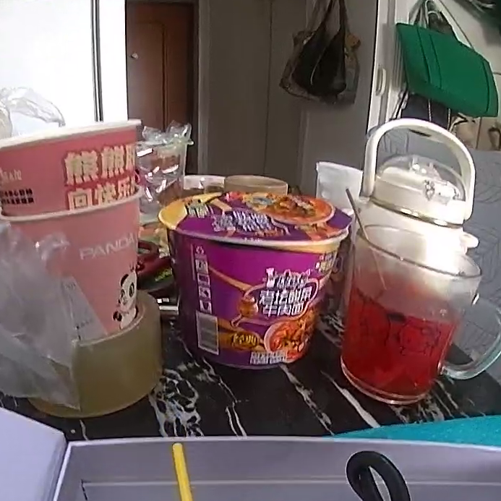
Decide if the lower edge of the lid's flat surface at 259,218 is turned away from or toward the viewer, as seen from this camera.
Toward.

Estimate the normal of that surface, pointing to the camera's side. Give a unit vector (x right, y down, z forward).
[0.03, -0.93, -0.36]

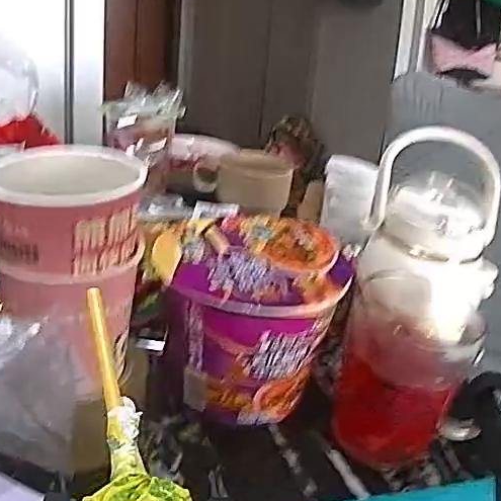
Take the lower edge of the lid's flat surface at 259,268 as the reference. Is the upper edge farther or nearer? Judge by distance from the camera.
Farther.

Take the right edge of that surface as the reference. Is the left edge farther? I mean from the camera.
No.

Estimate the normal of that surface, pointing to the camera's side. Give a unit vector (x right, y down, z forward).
[0.08, -0.89, -0.45]

